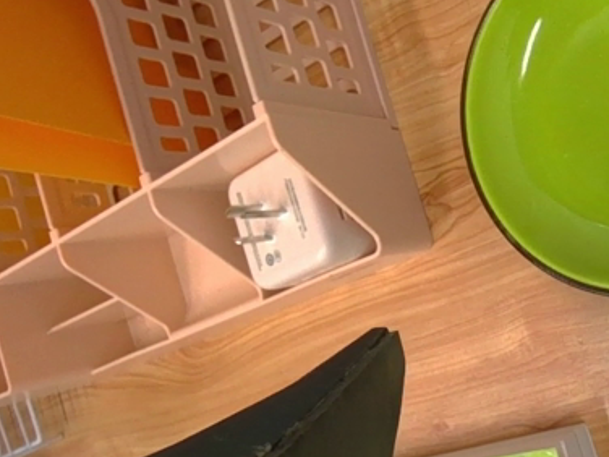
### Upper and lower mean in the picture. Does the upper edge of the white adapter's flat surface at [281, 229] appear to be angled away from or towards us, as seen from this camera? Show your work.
Normal (right, down, forward): [-0.73, 0.10, -0.67]
Result: Towards

